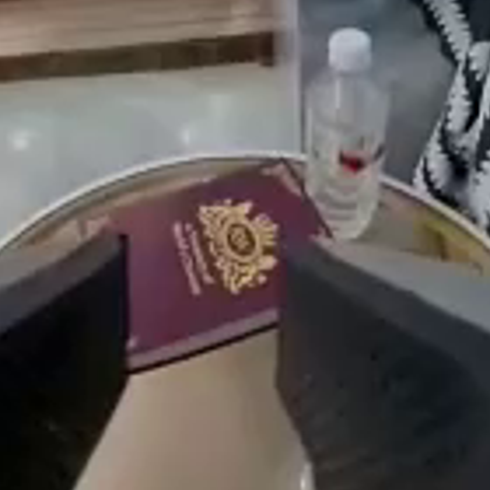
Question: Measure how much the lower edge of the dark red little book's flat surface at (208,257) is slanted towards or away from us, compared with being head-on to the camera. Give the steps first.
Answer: Normal (right, down, forward): [-0.05, -0.54, -0.84]
Result: towards by 32 deg

